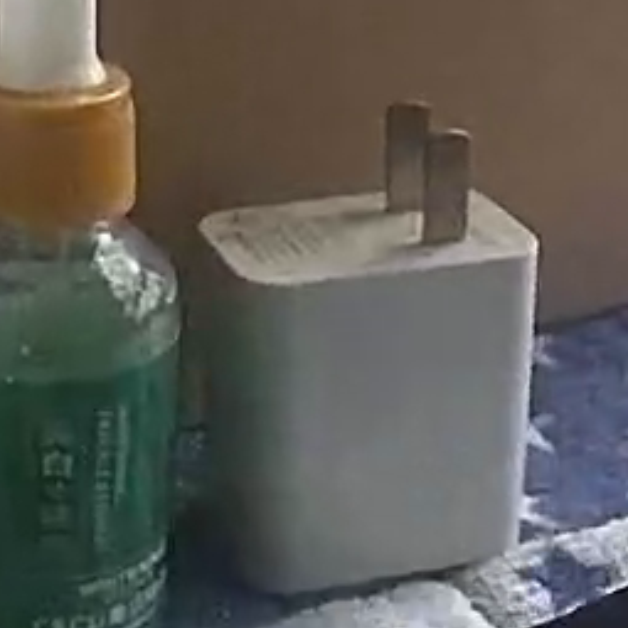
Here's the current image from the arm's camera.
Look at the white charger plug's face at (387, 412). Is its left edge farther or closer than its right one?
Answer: closer
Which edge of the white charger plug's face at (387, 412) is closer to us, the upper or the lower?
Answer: upper
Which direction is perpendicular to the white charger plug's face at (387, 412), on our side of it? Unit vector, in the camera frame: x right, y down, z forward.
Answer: [0.36, 0.32, -0.88]
